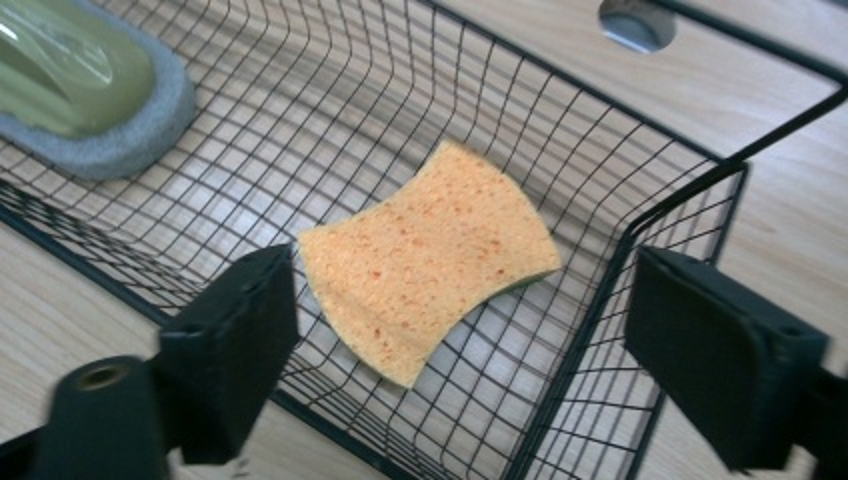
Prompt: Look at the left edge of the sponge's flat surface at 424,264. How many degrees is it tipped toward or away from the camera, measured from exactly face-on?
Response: toward by 4 degrees

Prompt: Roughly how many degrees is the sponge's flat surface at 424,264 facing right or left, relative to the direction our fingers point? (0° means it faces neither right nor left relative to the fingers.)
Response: right by 4 degrees

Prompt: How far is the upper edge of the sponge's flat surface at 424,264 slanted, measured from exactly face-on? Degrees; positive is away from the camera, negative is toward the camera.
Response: 16

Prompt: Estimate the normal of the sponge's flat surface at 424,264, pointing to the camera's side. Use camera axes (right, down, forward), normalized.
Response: (0.06, -0.33, -0.94)

